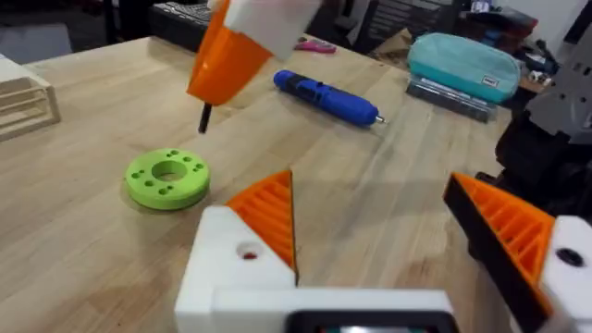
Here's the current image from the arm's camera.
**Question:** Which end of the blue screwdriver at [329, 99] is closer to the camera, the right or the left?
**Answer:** right

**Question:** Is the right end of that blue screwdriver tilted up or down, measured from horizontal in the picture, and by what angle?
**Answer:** down by 23 degrees

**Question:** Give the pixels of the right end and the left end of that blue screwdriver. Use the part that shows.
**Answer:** [384, 123] and [274, 76]

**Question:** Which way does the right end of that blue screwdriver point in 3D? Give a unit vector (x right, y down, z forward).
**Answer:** (0.83, 0.44, -0.34)

